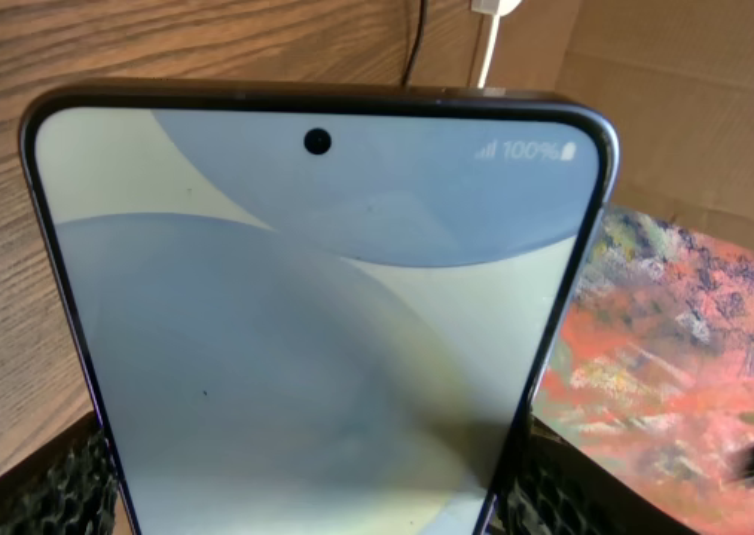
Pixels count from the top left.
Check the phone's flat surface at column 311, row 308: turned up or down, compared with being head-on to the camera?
Down

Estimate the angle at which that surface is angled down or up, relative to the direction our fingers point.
4° down

